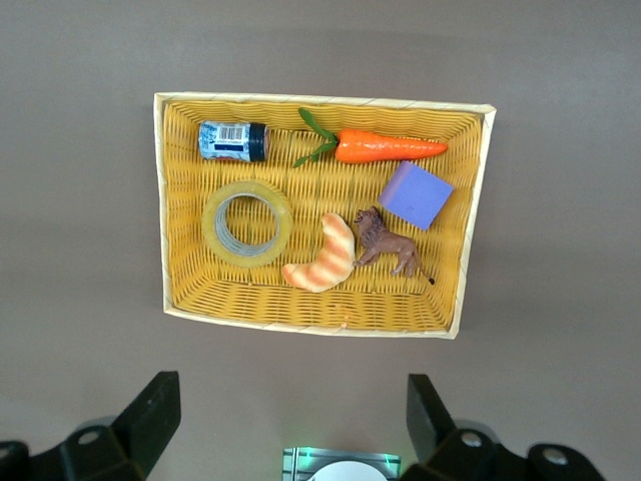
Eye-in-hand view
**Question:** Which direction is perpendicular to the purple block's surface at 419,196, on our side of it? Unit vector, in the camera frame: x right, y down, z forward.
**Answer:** [-0.04, 0.14, -0.99]

